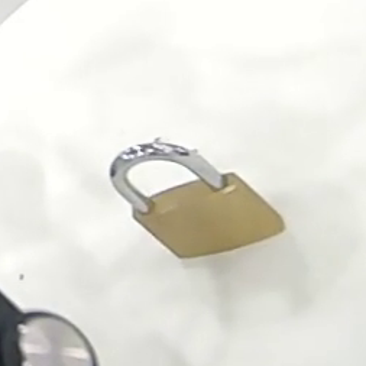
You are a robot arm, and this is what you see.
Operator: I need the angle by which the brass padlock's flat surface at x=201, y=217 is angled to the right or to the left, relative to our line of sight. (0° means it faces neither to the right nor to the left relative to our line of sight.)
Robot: 11° left
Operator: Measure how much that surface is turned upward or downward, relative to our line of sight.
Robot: 33° down
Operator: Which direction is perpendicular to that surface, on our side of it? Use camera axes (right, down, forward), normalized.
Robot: [-0.16, 0.51, -0.85]
